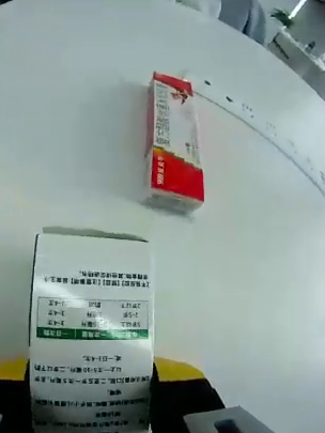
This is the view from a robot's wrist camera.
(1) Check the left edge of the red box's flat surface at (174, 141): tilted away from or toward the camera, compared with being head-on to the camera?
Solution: Toward
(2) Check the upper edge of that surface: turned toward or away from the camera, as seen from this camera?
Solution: Away
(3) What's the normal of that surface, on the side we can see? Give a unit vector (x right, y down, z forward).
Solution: (0.38, -0.34, -0.86)
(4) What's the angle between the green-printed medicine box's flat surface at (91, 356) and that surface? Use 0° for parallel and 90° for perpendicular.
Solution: 5 degrees
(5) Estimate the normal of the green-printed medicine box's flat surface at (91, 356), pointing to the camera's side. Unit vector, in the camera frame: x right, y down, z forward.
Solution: (0.40, -0.42, -0.82)
